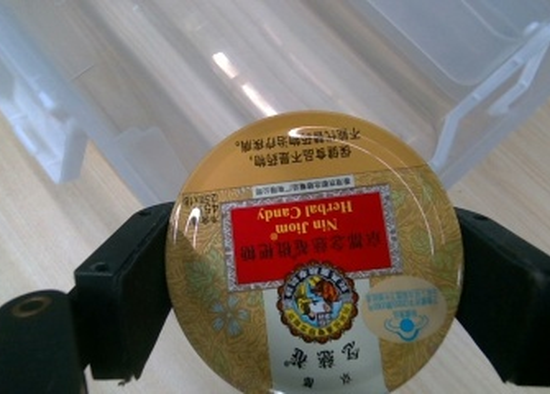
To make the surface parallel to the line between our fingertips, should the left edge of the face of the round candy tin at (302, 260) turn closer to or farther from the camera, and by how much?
turn it closer to the camera by 3°
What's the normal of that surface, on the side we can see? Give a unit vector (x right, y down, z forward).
x=-0.03, y=-0.10, z=-0.99
